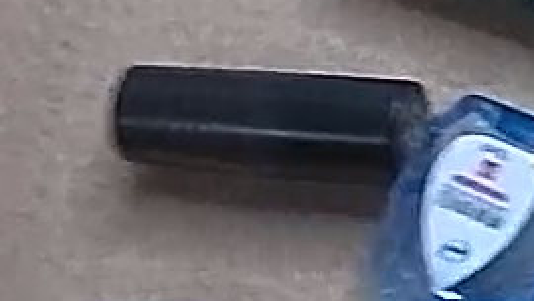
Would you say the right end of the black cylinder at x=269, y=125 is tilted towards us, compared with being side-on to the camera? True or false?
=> true
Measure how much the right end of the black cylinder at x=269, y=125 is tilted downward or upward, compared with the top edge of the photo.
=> 5 degrees down
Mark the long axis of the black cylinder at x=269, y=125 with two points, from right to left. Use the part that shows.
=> x=428, y=138 and x=112, y=111
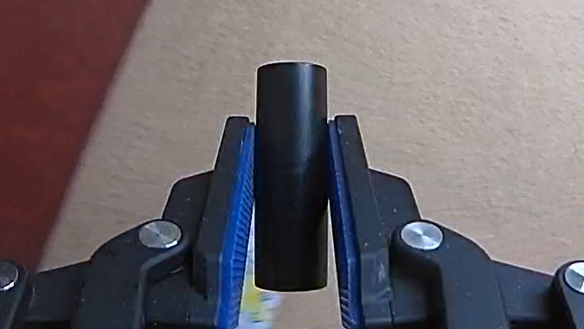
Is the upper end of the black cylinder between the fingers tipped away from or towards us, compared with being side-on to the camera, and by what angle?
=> 3 degrees towards
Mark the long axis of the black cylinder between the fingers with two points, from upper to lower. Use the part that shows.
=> x=297, y=62 and x=286, y=291
